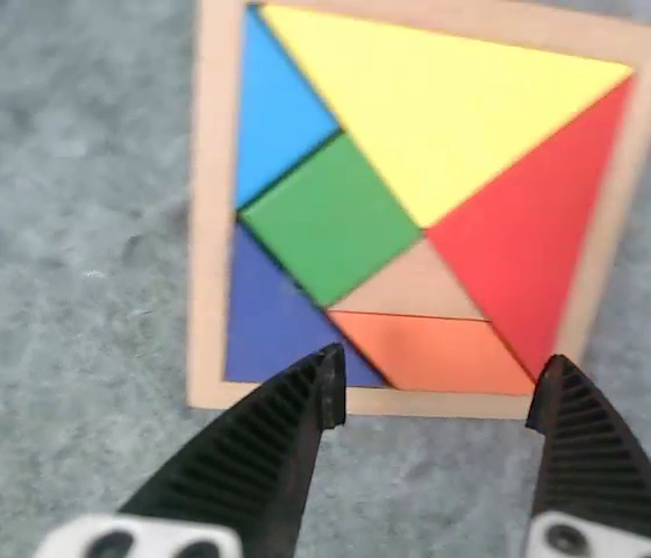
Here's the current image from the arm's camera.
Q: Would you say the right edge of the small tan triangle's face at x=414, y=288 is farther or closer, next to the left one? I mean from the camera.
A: Farther.
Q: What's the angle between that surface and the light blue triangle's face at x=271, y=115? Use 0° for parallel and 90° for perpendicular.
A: 3°.
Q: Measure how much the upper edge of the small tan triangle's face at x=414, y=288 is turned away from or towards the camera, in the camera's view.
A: 22° towards.
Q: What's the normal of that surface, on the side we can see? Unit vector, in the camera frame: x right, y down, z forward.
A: (0.13, 0.35, -0.93)
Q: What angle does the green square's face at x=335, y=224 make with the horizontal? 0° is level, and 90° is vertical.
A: 1°.
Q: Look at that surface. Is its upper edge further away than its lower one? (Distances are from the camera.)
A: No.
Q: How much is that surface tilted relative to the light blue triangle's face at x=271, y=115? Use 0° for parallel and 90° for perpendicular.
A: 2°.
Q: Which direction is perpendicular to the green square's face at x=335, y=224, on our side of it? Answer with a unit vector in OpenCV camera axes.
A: (0.09, 0.36, -0.93)
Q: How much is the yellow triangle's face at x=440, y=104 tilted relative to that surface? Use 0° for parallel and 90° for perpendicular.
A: 2°.
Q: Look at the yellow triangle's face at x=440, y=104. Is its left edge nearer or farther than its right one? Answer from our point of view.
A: Nearer.
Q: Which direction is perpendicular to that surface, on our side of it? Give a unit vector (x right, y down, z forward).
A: (0.09, 0.34, -0.94)
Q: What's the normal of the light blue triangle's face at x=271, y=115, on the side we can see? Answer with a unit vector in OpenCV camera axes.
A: (0.08, 0.34, -0.94)
